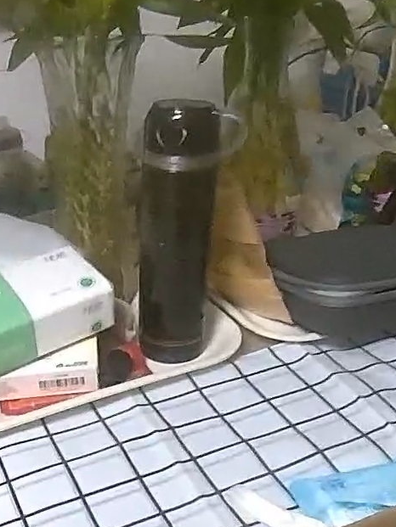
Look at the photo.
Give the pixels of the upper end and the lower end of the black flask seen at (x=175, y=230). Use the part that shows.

(x=184, y=99) and (x=169, y=362)

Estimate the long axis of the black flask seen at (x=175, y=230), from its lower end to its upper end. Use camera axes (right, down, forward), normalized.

[0.06, -0.91, -0.41]

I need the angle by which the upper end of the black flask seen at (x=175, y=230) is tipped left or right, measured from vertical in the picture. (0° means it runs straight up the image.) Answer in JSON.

{"direction": "right", "degrees": 3}

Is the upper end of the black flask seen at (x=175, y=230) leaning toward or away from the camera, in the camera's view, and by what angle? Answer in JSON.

{"direction": "toward", "degrees": 22}

